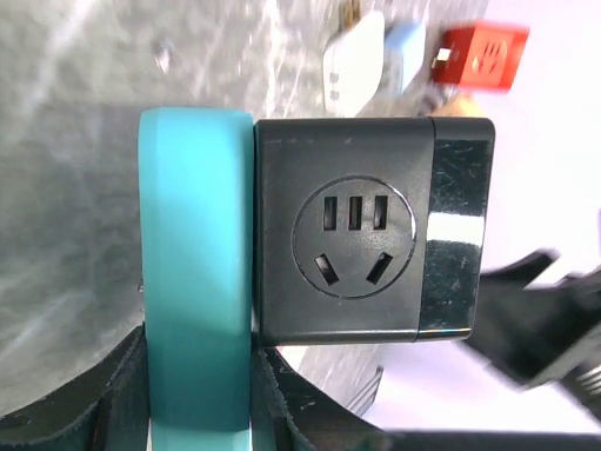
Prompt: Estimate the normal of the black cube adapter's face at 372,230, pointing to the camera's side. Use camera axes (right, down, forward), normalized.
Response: x=0.17, y=0.05, z=-0.98

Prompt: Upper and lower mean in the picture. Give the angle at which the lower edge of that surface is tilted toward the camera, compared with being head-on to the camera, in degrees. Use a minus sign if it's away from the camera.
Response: -4

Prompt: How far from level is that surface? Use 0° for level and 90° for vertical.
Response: 55°

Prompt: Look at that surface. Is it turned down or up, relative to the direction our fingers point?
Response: up

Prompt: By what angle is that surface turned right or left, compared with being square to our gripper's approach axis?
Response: 1° right

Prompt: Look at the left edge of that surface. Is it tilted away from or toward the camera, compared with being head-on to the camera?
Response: toward the camera

